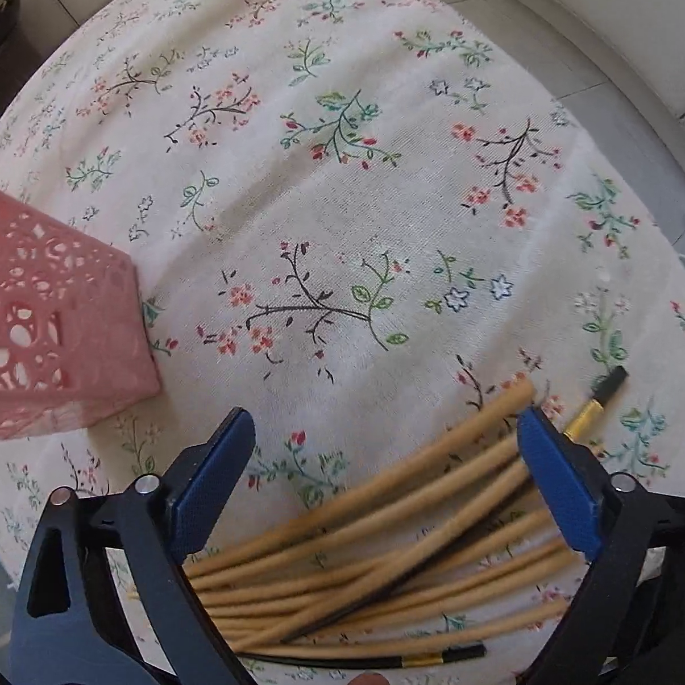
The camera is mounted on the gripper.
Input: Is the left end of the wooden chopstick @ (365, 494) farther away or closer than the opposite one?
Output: farther away
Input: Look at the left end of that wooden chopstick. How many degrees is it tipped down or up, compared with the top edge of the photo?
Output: down by 29°
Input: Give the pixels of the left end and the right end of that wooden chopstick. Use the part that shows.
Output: (185, 573) and (532, 384)
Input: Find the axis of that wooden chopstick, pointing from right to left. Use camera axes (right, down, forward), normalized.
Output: [-0.84, 0.53, 0.07]
